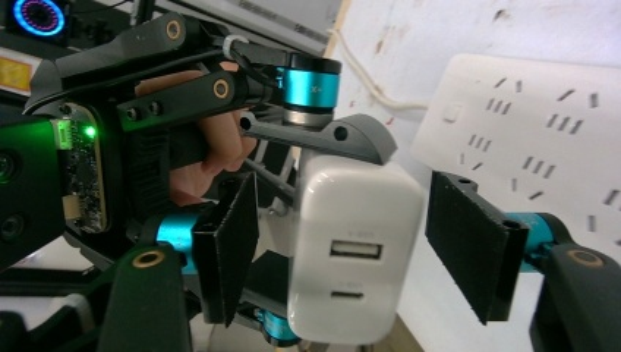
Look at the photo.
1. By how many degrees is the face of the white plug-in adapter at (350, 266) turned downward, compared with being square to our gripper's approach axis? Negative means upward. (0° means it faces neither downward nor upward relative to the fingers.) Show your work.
Normal (right, down, forward): [-0.05, 0.32, -0.95]
Fingers: [-0.01, -0.31, 0.95]
Result: 1
